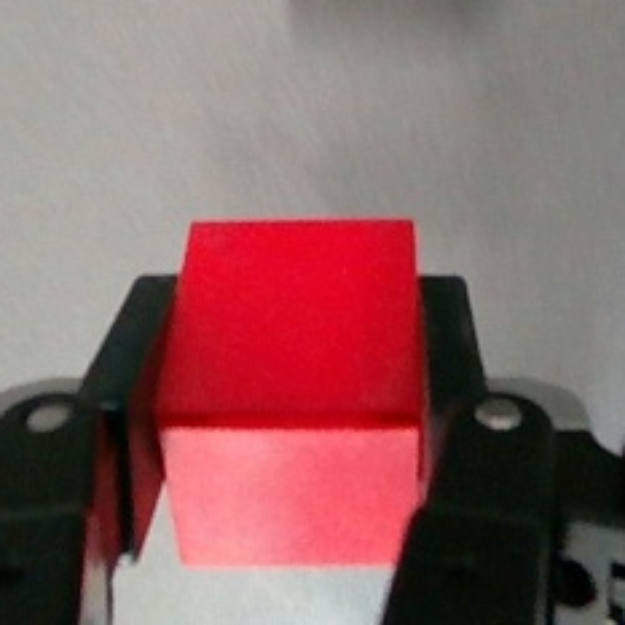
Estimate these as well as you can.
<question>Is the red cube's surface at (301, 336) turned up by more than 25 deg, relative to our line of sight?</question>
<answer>Yes</answer>
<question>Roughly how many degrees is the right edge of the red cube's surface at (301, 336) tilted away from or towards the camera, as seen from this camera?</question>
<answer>Towards by 1 deg</answer>
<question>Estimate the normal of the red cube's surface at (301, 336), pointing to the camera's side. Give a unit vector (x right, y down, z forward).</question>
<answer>(-0.01, -0.69, -0.73)</answer>
